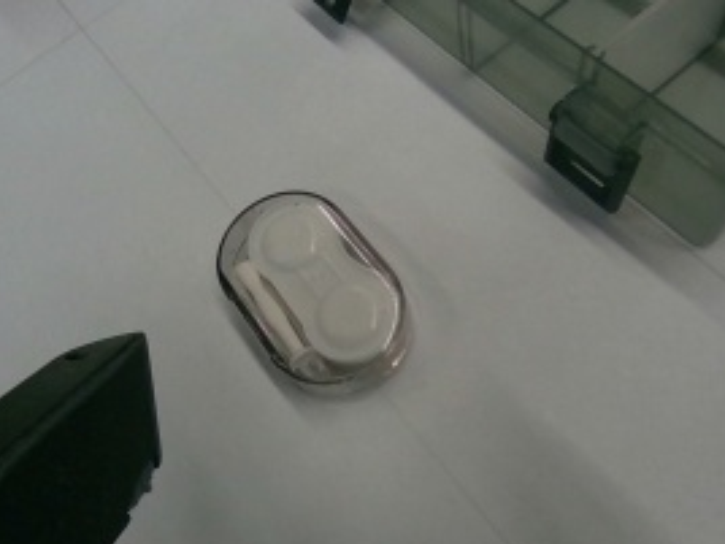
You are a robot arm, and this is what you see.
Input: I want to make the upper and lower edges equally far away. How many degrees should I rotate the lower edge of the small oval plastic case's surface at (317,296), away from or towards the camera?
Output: Turn it 22 degrees away from the camera.
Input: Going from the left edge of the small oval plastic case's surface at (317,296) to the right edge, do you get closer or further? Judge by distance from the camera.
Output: Closer.
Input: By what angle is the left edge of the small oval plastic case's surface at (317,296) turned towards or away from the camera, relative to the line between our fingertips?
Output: 12 degrees away from the camera.
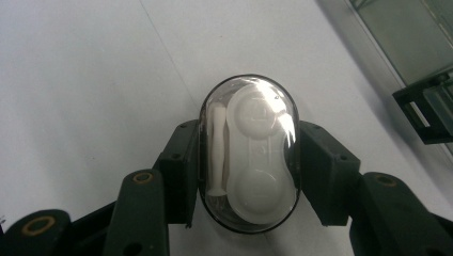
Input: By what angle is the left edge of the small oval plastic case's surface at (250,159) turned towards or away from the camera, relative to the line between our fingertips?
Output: 1 degree away from the camera.
